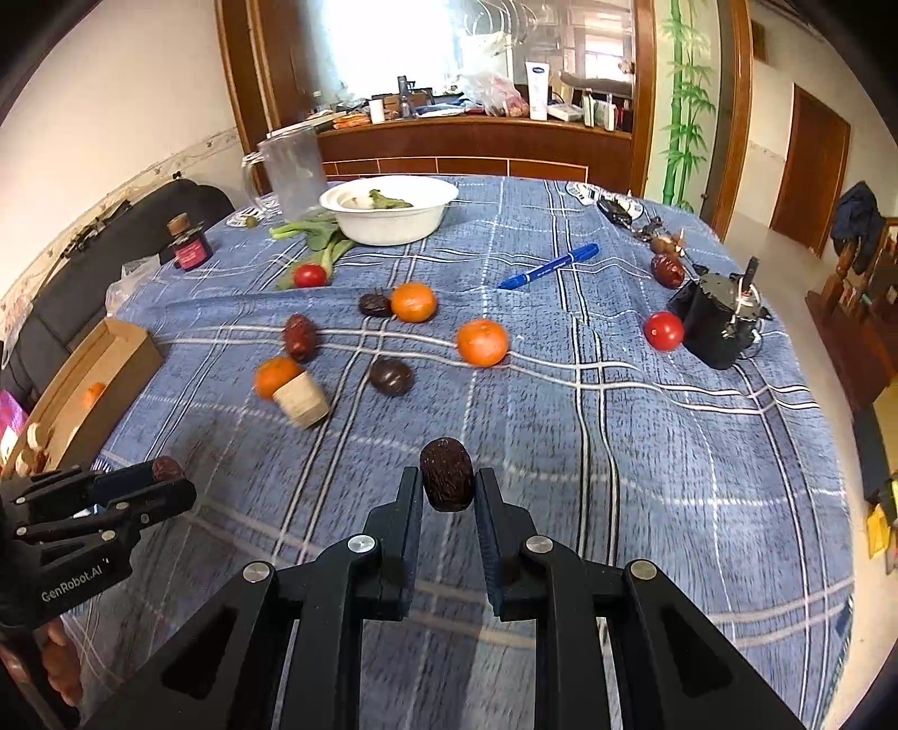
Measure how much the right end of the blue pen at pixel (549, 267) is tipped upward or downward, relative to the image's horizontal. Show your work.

Ends: right (599, 246); left (499, 290)
Result: Upward by 24 degrees

